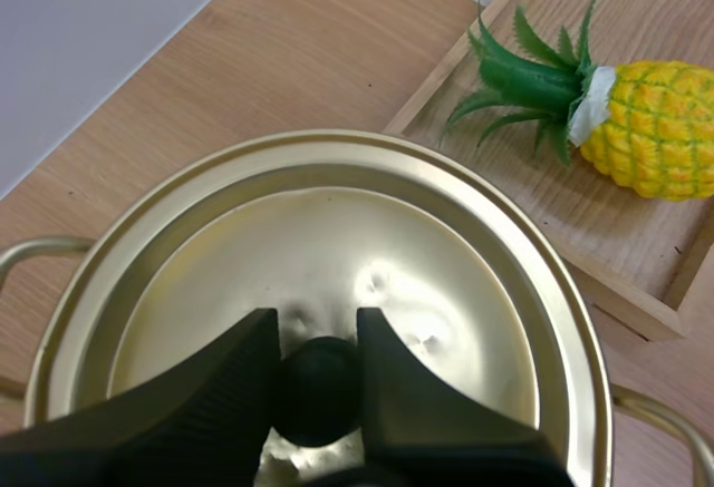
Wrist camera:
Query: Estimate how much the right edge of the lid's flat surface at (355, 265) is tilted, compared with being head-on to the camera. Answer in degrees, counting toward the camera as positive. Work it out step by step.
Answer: Normal (right, down, forward): [-0.03, -0.14, -0.99]
Result: 2
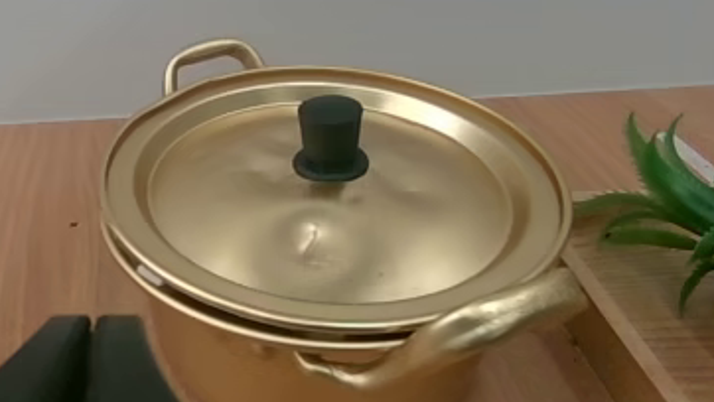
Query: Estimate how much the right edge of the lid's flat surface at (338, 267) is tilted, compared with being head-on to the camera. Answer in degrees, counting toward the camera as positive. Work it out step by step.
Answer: Normal (right, down, forward): [0.09, -0.82, -0.56]
Result: -8
